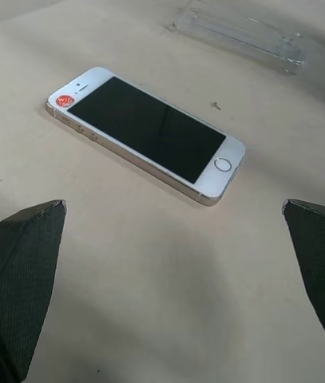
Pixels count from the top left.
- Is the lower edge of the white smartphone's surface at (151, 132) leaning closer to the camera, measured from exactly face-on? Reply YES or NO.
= YES
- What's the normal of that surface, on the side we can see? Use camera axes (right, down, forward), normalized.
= (0.23, -0.59, -0.77)
